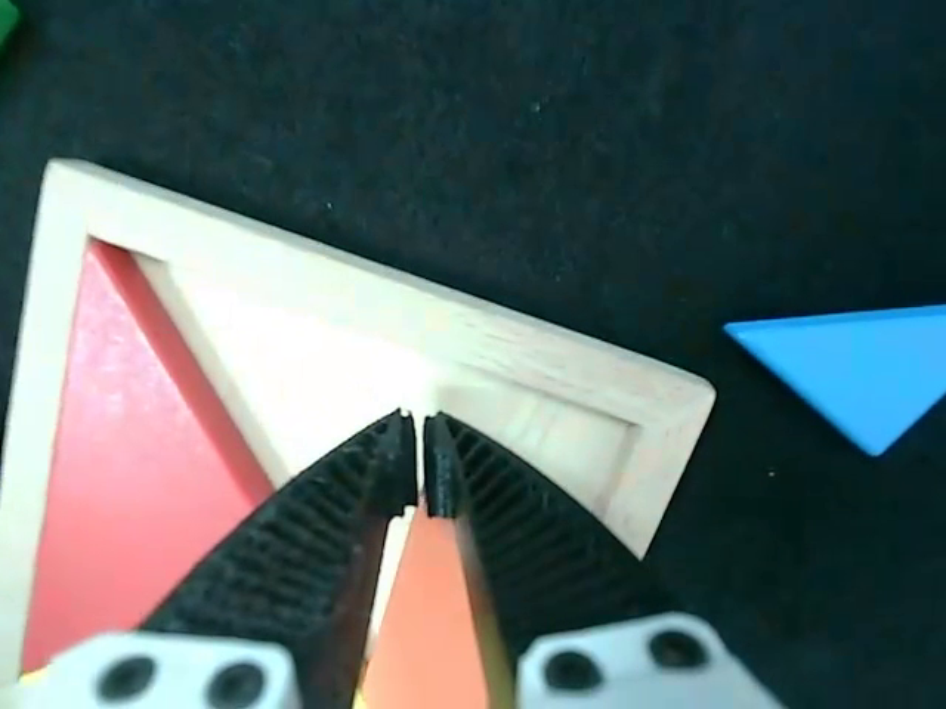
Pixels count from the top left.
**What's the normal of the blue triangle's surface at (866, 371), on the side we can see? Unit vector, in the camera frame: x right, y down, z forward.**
(-0.09, 0.24, -0.97)

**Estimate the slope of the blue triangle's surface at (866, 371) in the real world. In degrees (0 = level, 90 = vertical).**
2 degrees

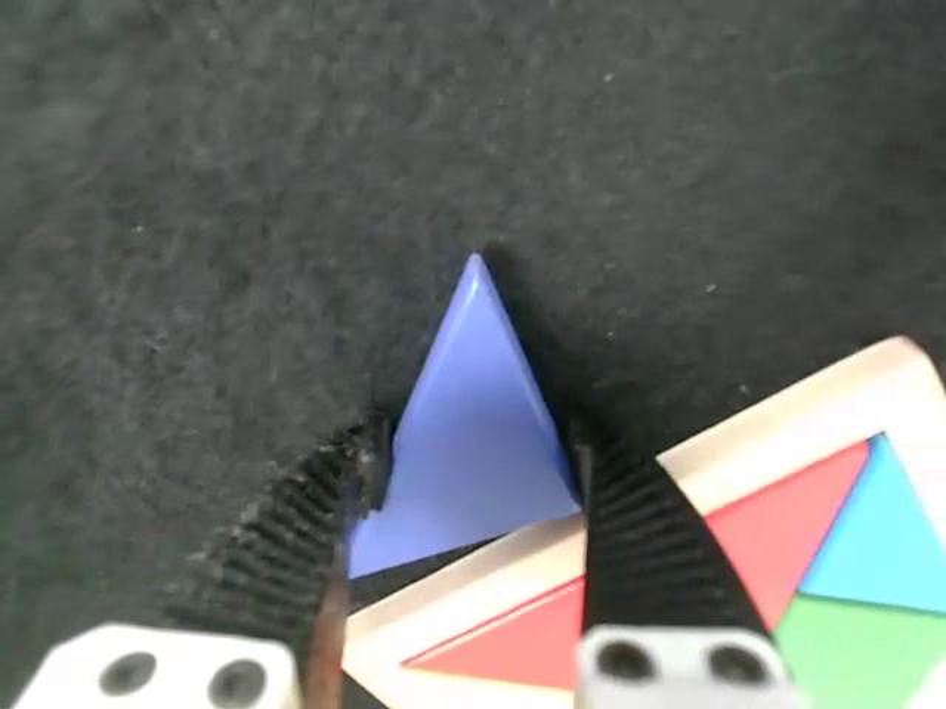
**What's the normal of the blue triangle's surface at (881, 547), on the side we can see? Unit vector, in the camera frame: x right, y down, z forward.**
(-0.03, 0.54, -0.84)

